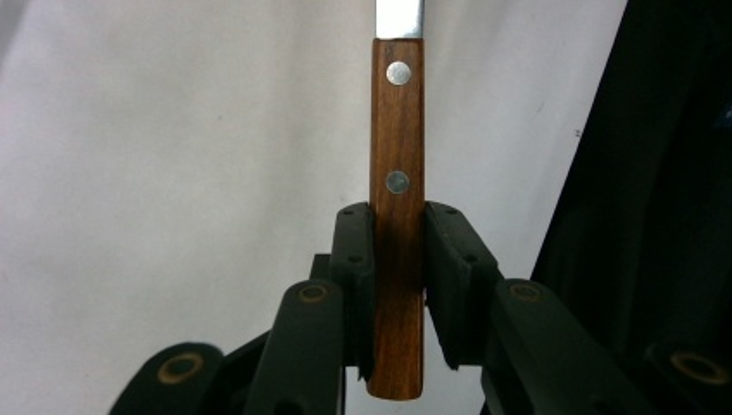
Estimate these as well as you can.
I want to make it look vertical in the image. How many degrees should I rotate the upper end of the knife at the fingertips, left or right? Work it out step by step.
Ends: upper (393, 38); lower (402, 400)
Result: turn it 1° right

